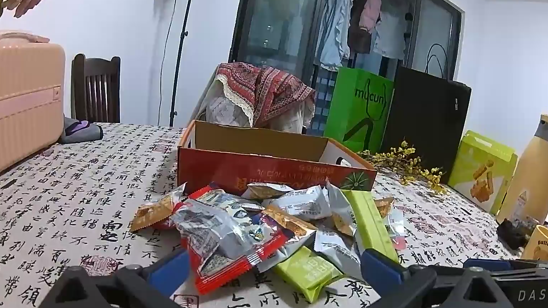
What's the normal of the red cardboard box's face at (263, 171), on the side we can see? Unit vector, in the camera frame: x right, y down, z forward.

[0.18, 0.33, -0.93]

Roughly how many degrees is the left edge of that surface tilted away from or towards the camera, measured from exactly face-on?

towards by 9°

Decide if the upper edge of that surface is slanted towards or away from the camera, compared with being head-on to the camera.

towards

